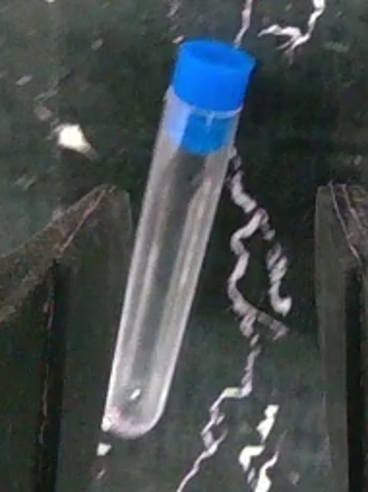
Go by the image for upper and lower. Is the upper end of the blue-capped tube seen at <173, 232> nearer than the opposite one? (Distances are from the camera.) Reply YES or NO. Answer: YES
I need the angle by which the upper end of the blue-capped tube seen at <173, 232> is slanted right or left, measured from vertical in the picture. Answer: 12 degrees right
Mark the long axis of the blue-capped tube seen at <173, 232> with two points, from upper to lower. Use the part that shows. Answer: <215, 41> and <128, 438>
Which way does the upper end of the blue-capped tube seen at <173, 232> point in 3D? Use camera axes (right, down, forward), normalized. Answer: (0.17, -0.78, -0.60)
